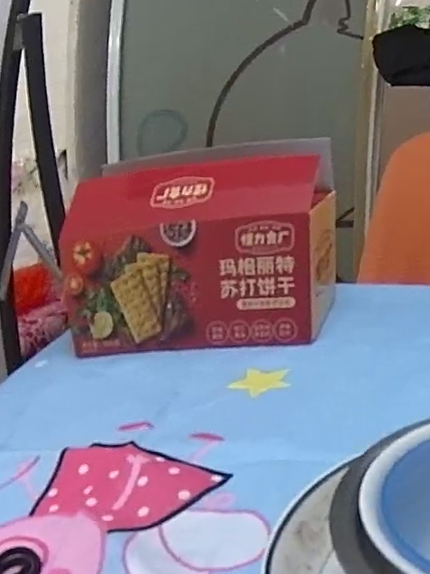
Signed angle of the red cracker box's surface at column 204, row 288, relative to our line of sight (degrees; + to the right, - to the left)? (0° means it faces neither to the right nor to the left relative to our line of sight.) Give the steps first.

Normal (right, down, forward): x=-0.31, y=0.26, z=-0.91
Result: -20

